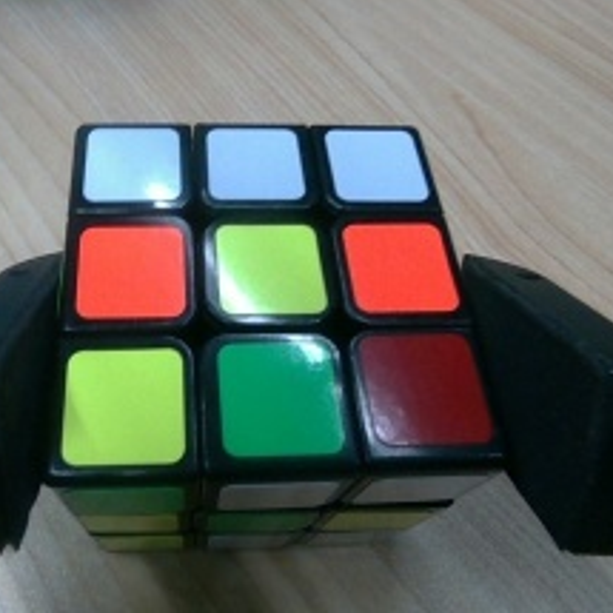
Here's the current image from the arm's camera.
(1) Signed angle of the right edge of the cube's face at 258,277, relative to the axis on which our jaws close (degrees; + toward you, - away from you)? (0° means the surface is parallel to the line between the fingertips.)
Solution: -1
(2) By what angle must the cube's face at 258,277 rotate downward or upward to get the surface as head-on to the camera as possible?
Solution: turn it downward by 26 deg
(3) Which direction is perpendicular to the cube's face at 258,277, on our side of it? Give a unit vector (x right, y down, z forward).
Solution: [0.17, -0.40, -0.90]
